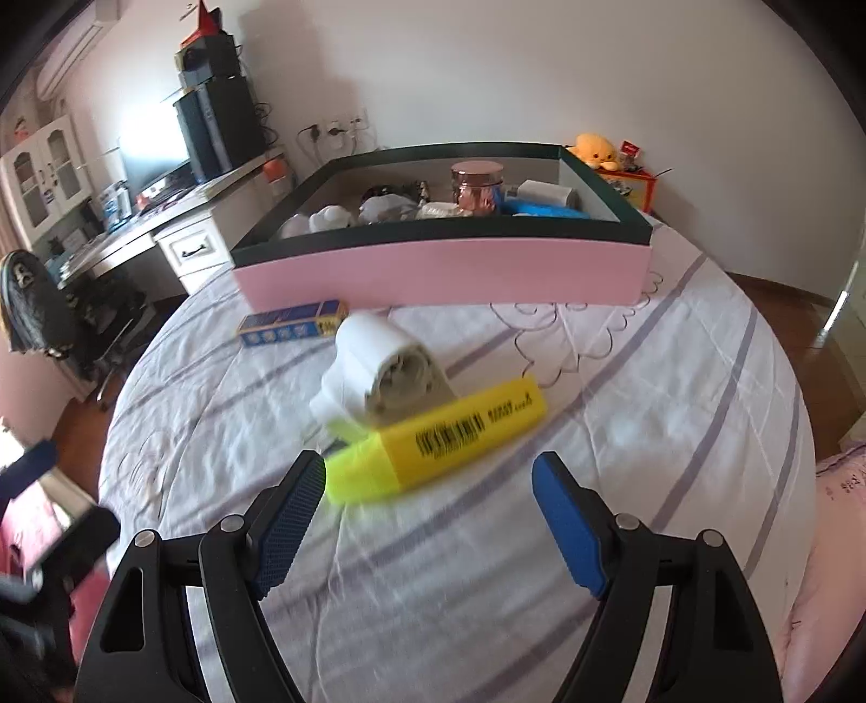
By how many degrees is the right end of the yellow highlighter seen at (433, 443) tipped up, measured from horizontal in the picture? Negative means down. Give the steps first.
Ends: right (541, 392); left (323, 489)
Result: 24
